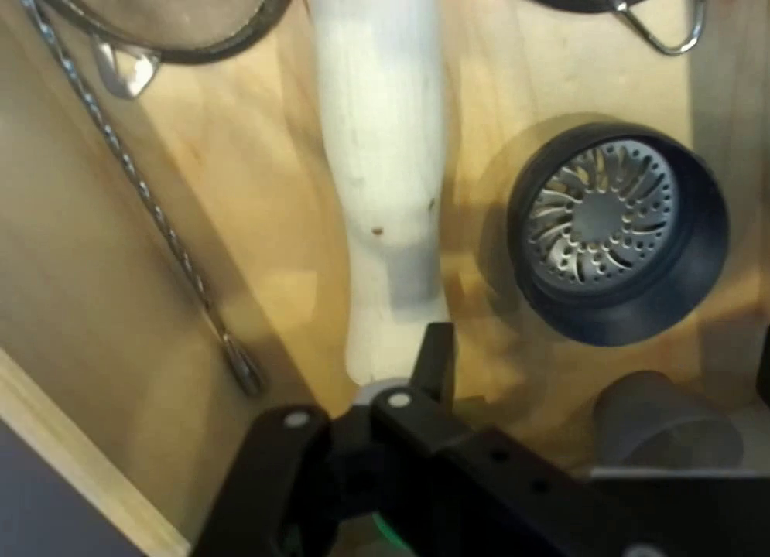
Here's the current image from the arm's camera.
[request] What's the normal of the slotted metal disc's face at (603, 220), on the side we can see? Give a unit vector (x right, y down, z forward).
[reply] [-0.04, 0.45, -0.89]
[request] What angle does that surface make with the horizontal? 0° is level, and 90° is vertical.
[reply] 6 degrees.
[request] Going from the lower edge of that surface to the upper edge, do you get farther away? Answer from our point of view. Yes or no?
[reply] No.
